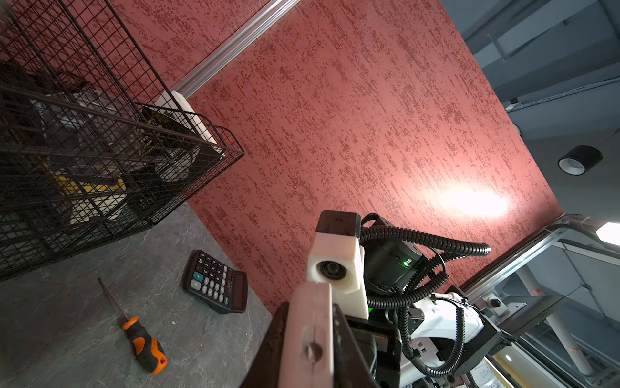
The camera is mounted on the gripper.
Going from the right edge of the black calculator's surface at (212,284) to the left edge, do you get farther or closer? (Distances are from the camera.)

Closer

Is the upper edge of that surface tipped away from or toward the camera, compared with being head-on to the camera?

Away from the camera

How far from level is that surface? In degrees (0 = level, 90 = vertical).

8°

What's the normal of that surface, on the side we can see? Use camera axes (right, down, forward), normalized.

[0.72, -0.68, -0.13]

